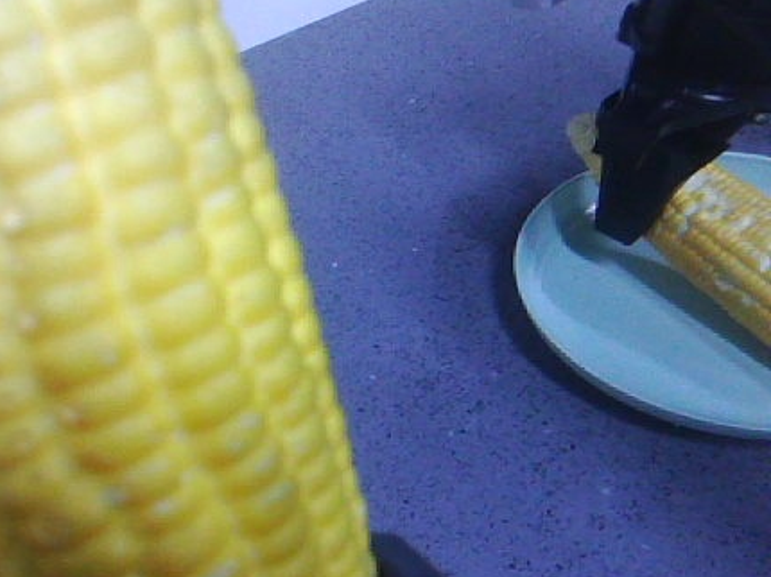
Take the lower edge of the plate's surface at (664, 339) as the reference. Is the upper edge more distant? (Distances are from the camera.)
Yes.
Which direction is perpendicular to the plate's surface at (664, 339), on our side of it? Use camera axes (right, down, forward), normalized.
[0.06, -0.72, -0.69]
